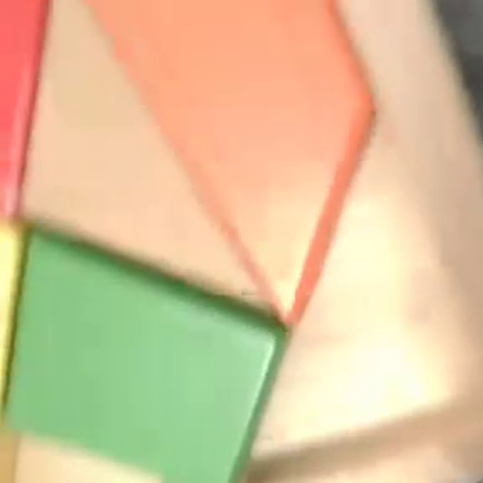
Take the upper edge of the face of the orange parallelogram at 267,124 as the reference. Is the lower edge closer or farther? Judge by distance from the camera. farther
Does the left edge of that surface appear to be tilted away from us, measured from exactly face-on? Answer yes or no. yes
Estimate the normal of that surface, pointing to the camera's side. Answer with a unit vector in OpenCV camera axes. [-0.26, 0.43, -0.87]
